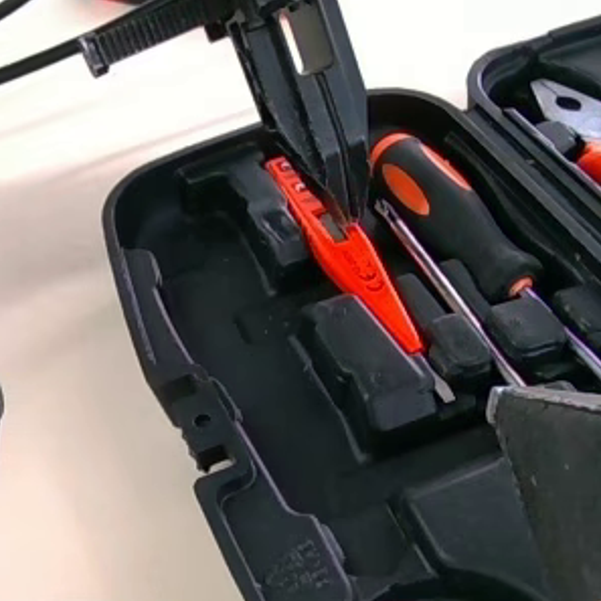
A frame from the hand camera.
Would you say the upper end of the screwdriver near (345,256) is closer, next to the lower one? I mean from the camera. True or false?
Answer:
false
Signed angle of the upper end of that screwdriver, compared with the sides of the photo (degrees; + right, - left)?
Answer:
-39
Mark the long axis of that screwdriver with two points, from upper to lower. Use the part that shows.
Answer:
(268,160) and (422,352)
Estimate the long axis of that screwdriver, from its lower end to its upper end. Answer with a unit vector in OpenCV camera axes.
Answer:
[-0.49, -0.67, 0.56]
